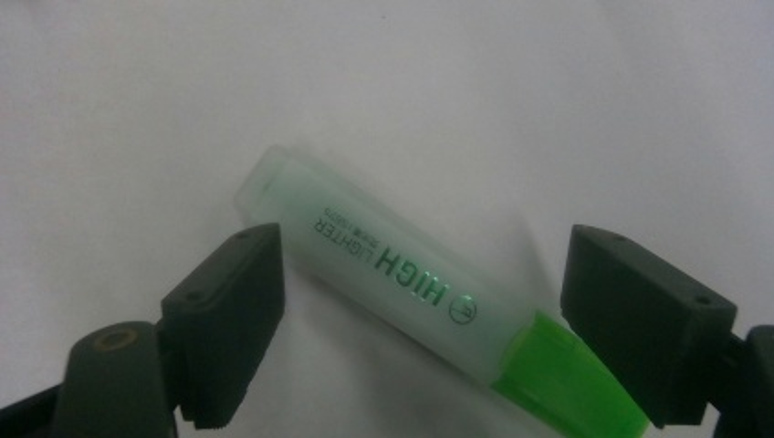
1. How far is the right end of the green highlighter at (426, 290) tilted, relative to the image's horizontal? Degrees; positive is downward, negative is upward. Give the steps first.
Ends: right (639, 437); left (252, 170)
Result: 35
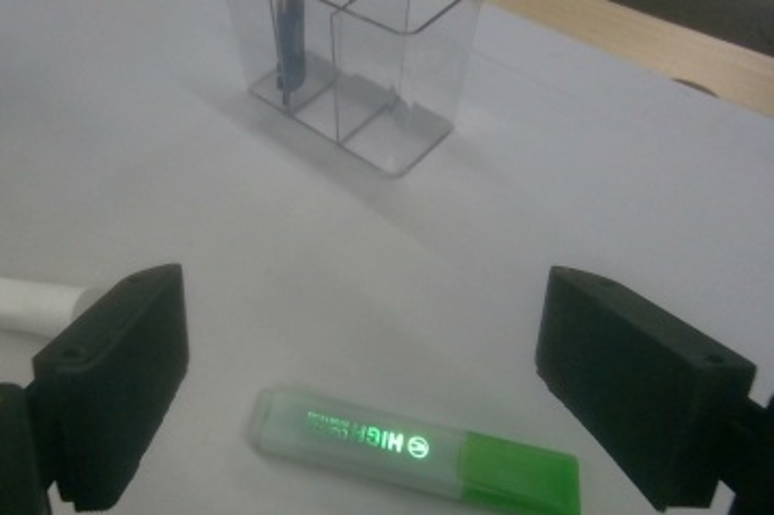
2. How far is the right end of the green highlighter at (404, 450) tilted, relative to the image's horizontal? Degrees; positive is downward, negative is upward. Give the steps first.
Ends: right (580, 492); left (253, 414)
Result: 13
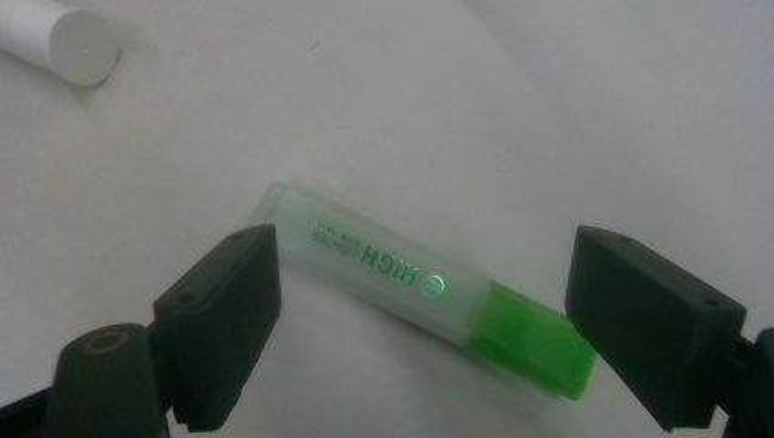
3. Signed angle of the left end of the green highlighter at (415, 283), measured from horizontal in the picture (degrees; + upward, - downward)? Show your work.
Ends: left (259, 205); right (590, 371)
Result: 27
